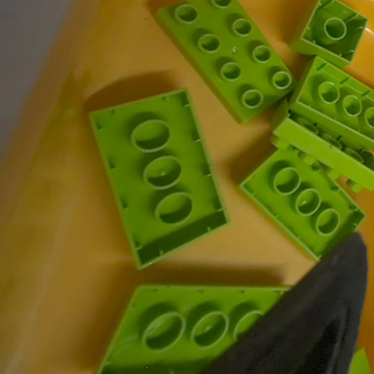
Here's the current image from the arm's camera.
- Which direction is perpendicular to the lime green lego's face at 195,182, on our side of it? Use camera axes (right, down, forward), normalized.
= x=0.11, y=0.02, z=-0.99
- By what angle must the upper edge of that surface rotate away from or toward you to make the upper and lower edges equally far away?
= turn it 1 degree away from me
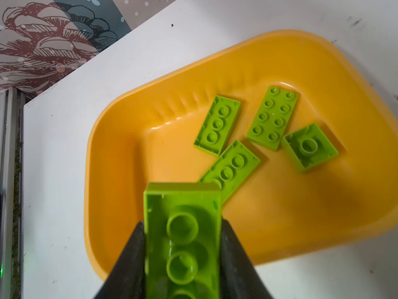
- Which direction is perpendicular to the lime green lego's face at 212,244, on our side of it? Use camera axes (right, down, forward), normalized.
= x=0.11, y=0.08, z=-0.99
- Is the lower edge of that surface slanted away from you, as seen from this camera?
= yes
